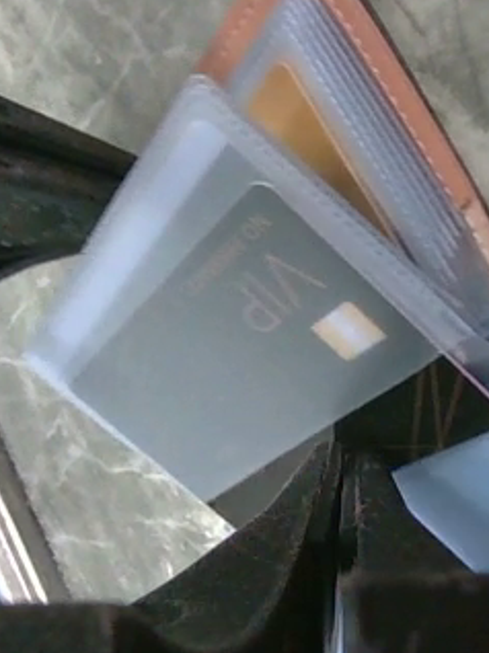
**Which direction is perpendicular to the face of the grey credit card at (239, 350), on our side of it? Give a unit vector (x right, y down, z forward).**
[-0.49, 0.53, -0.69]

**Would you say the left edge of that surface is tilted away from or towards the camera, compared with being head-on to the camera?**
away

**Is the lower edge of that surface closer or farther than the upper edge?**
farther

